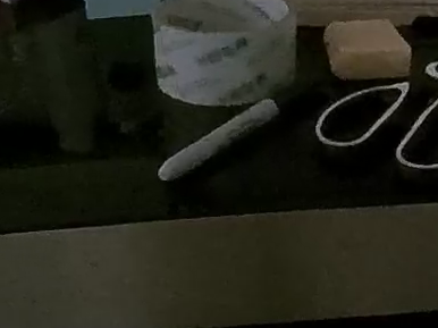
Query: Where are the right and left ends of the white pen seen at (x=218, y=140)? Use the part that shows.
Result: (x=277, y=103) and (x=159, y=177)
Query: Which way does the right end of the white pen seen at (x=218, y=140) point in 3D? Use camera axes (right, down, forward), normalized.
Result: (0.67, -0.44, 0.59)
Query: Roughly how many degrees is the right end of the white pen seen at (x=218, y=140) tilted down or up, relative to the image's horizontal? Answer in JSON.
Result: {"direction": "up", "degrees": 32}
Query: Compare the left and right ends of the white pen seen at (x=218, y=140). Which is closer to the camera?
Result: left
